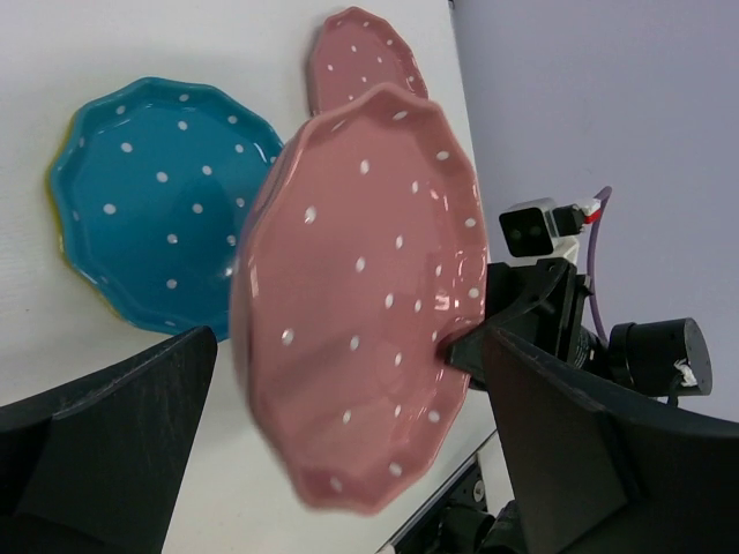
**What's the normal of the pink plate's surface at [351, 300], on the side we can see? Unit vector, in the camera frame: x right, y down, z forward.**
x=0.78, y=0.04, z=-0.62

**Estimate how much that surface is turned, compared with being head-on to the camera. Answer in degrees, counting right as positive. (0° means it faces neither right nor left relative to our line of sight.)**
50

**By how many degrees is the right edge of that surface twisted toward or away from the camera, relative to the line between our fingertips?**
51° away

